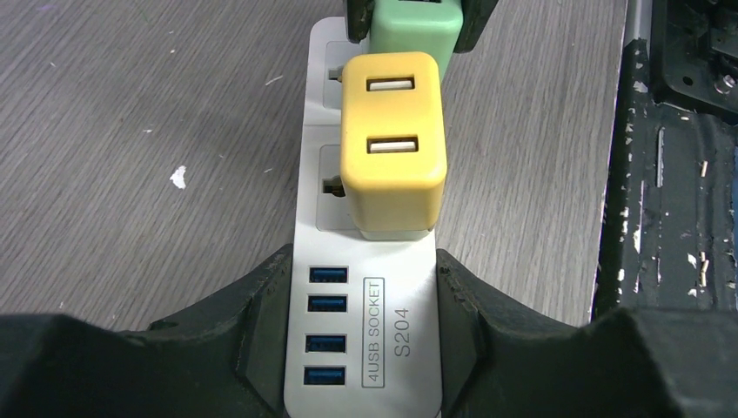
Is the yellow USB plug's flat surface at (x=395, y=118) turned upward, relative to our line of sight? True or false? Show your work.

Normal (right, down, forward): x=-0.04, y=-0.34, z=-0.94
Result: True

